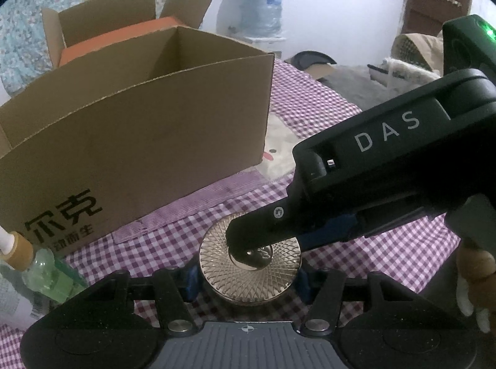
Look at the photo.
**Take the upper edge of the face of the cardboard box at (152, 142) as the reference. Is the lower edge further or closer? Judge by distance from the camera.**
Further.

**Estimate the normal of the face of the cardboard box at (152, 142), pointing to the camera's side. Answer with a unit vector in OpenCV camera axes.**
(0.55, 0.64, -0.53)

